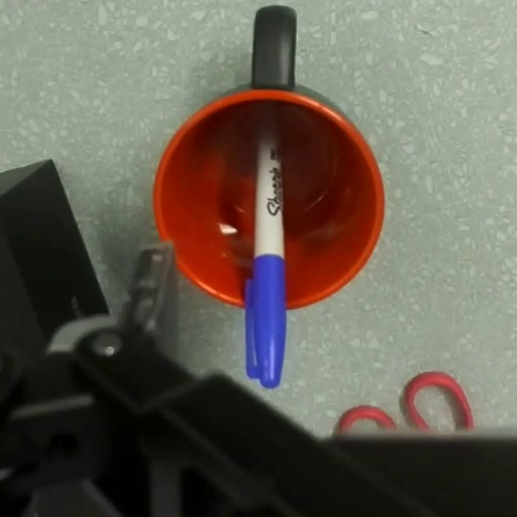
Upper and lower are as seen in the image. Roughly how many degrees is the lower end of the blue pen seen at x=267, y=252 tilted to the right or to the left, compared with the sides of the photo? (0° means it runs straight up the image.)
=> 2° to the left.
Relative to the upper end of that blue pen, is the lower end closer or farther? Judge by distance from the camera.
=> Closer.
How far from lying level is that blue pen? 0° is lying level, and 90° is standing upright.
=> 47°.
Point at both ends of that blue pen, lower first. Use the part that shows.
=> x=263, y=387 and x=271, y=122
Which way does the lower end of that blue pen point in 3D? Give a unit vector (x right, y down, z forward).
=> [-0.04, 0.90, -0.44]
